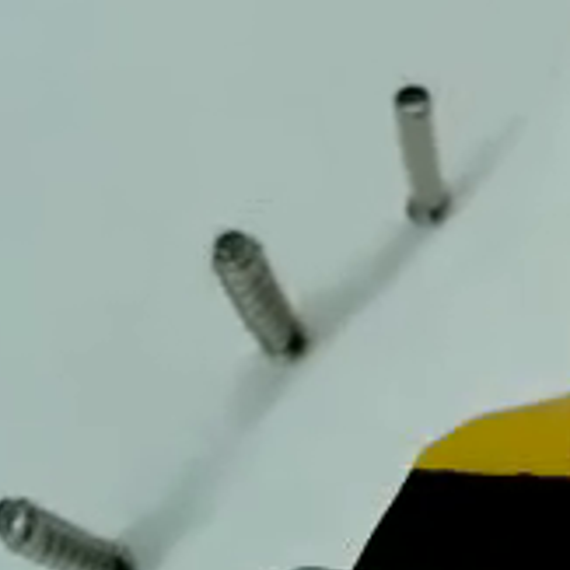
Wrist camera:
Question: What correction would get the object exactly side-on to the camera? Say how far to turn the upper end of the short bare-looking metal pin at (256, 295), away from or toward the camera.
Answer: turn it 55 degrees away from the camera

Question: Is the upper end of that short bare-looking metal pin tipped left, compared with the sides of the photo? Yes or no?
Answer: yes

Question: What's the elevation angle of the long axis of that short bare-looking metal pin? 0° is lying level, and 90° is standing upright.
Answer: 88 degrees

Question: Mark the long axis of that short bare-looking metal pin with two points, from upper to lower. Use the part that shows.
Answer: (222, 233) and (293, 356)

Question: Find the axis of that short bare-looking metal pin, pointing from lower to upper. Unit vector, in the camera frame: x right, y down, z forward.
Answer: [-0.26, -0.51, -0.82]

